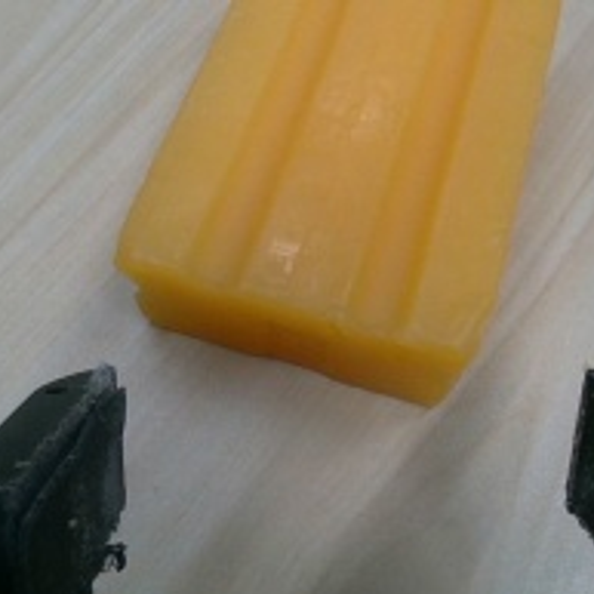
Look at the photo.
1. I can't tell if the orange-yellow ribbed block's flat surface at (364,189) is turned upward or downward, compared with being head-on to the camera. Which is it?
Upward.
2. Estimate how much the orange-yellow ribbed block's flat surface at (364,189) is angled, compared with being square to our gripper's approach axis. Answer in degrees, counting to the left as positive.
0
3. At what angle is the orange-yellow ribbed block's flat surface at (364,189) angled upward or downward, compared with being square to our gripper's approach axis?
Upward by 39 degrees.
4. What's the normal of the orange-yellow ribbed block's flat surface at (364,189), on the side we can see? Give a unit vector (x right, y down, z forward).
x=0.02, y=-0.46, z=-0.89
